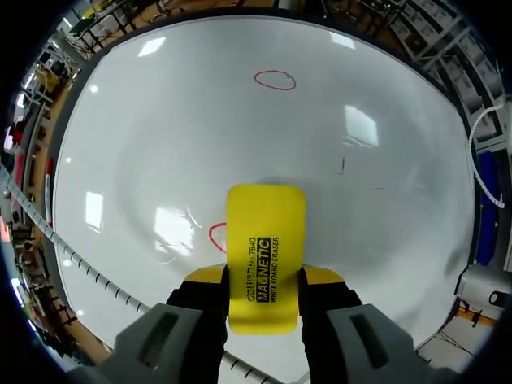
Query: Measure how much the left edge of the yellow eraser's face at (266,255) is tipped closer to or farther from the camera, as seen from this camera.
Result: Closer by 3°.
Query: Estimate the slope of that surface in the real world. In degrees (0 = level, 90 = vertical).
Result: 3°.
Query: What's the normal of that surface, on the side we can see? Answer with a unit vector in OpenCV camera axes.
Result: [0.00, -0.14, -0.99]
